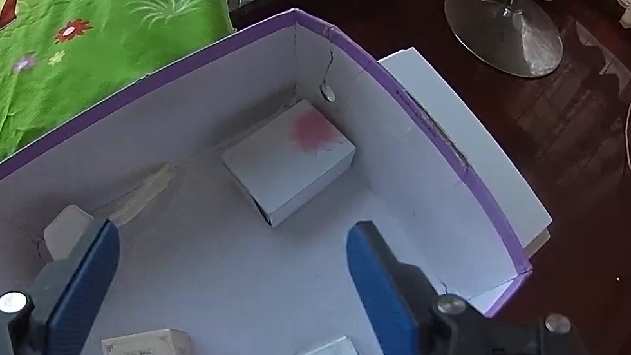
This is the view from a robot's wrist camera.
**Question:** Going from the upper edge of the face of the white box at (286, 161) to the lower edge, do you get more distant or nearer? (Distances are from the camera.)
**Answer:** nearer

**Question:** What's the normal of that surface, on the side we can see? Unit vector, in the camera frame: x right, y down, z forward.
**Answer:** x=0.02, y=-0.41, z=-0.91

